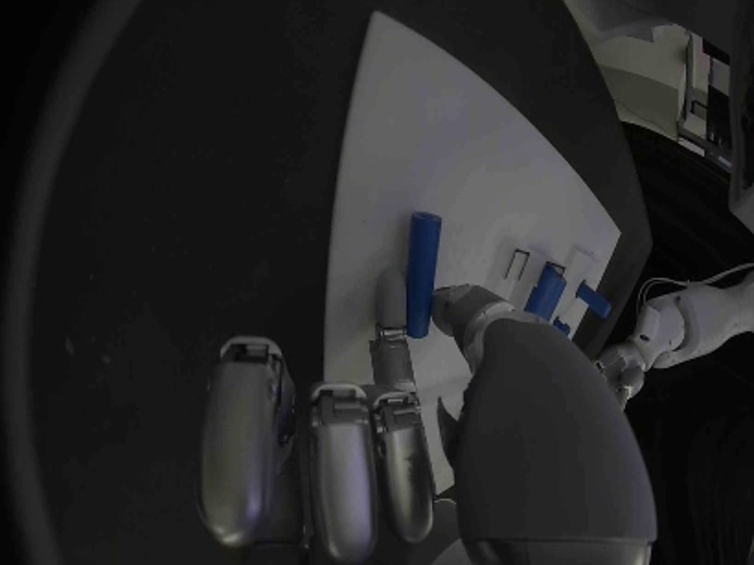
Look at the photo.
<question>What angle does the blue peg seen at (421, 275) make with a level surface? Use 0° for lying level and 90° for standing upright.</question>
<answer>5 degrees</answer>
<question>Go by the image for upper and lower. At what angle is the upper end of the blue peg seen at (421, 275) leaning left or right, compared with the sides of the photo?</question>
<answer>right by 4 degrees</answer>
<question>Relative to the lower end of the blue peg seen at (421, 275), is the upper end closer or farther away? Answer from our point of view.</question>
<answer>closer</answer>
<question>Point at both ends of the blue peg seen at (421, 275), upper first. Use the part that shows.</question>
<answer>(425, 212) and (416, 338)</answer>
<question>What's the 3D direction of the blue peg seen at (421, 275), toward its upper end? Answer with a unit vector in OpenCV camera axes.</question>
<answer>[-0.04, -0.84, -0.54]</answer>
